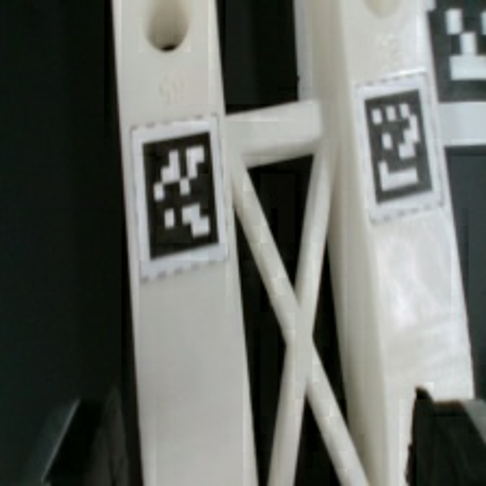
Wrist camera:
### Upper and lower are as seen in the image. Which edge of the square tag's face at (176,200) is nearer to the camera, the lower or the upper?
Lower

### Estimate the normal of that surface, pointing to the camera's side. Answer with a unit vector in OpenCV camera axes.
x=0.13, y=-0.18, z=-0.97

